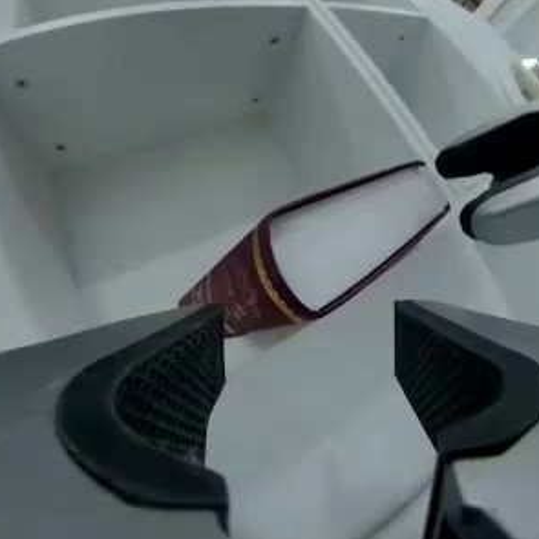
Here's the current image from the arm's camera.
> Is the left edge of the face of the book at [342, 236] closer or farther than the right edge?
Closer
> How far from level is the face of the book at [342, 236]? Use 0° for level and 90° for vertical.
85 degrees
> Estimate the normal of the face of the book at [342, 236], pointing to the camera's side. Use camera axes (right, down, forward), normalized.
x=0.44, y=-0.17, z=-0.88
